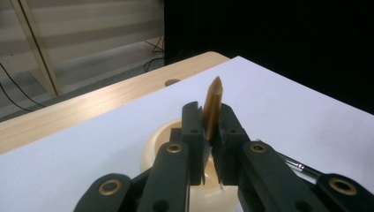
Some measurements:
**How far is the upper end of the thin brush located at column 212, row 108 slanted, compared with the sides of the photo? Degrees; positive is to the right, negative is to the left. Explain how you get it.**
Ends: upper column 218, row 76; lower column 207, row 140
Result: 9

